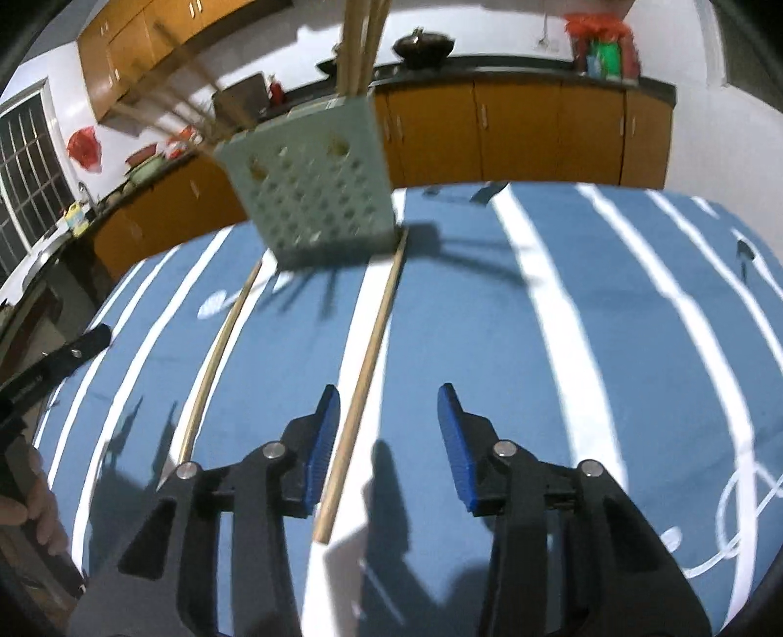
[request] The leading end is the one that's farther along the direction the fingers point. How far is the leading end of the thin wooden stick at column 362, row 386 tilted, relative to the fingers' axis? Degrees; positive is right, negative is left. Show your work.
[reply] Ends: upper column 407, row 228; lower column 319, row 542
Axis, lower to upper (right, down, forward): (0.19, -0.74, 0.64)
Fingers: (-0.01, -0.25, 0.97)
Result: 14
